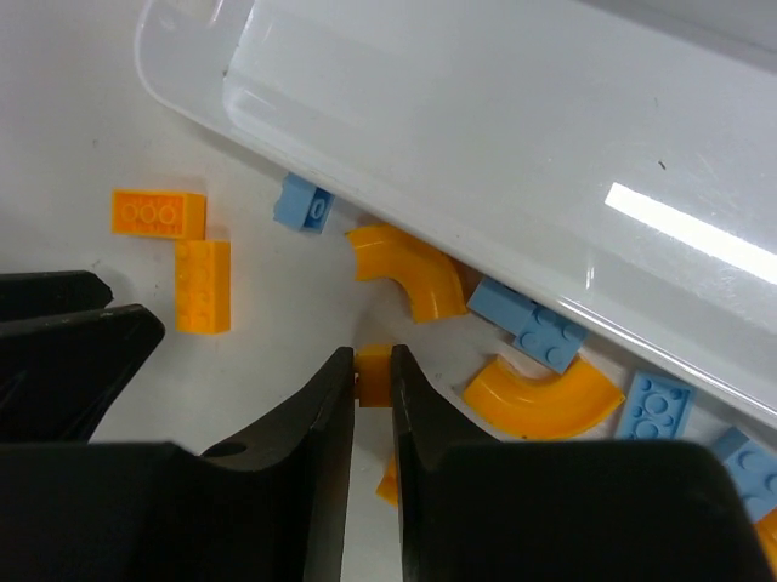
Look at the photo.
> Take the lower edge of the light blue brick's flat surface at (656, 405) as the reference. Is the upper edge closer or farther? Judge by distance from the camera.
closer
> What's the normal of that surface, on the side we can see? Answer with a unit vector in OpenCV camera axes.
[-0.24, 0.09, -0.97]
